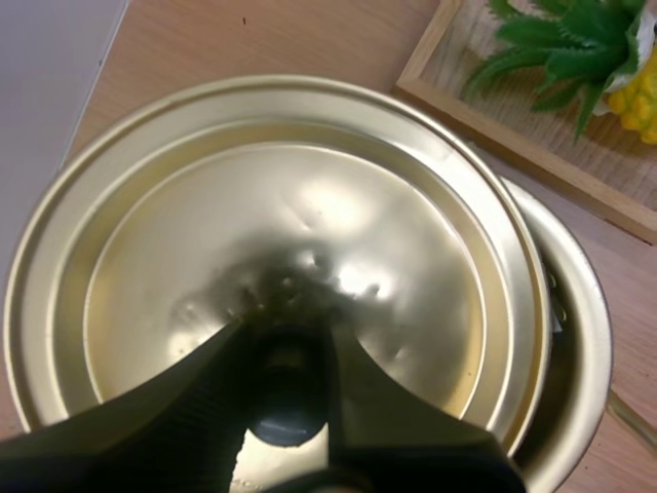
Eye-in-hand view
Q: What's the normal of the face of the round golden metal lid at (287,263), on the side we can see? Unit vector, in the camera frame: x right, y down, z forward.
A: [0.00, 0.10, -0.99]
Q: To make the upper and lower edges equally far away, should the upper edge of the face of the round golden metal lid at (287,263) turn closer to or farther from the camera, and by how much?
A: turn it farther from the camera by 8 degrees
